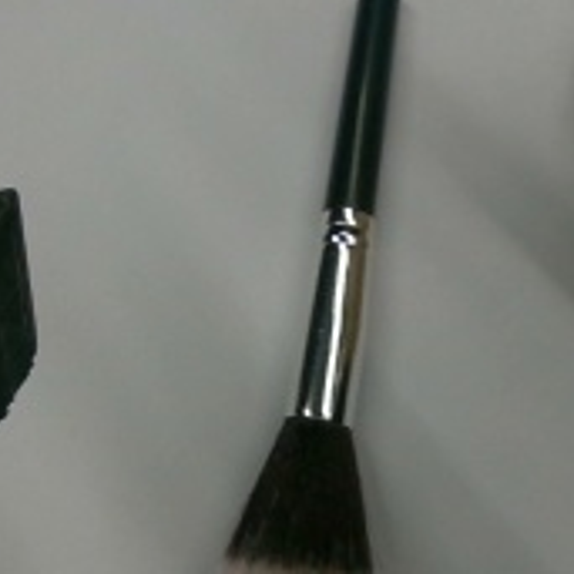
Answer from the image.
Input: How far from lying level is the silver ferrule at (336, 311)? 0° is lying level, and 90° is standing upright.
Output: 4°
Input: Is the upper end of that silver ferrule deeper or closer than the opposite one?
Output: deeper
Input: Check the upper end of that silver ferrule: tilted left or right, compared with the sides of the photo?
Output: right
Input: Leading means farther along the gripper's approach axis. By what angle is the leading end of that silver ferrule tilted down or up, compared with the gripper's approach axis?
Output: 40° up
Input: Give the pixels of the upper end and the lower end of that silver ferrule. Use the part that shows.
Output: (353, 209) and (319, 418)
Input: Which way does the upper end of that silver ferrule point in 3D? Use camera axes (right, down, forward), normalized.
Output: (0.18, -0.90, 0.40)
